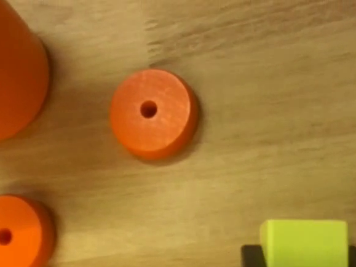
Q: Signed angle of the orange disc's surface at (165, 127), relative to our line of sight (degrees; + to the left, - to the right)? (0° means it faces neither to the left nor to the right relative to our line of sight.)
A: 16
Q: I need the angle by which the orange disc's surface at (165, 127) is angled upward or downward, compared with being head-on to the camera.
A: Up by 18 degrees
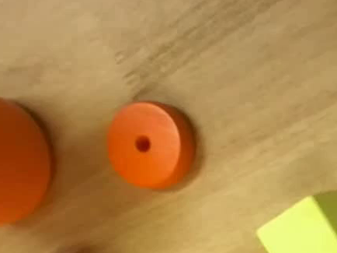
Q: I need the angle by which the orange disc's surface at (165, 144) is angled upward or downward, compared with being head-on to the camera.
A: Up by 3 degrees
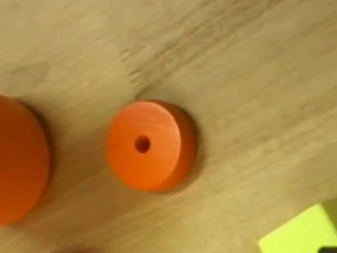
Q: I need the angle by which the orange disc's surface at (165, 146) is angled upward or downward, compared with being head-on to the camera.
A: Up by 4 degrees
